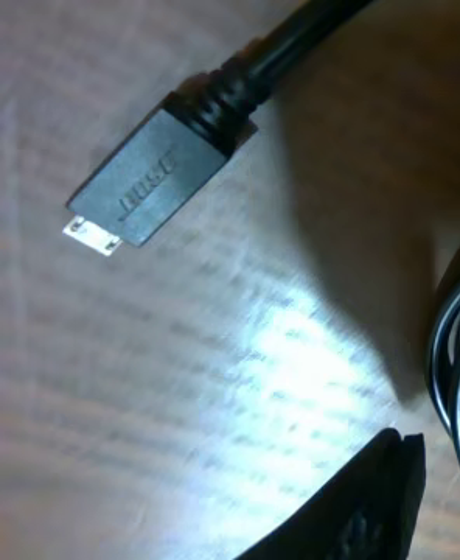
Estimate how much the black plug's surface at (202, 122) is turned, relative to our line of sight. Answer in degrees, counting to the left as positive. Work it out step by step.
Normal (right, down, forward): x=-0.26, y=0.46, z=-0.85
Result: 19
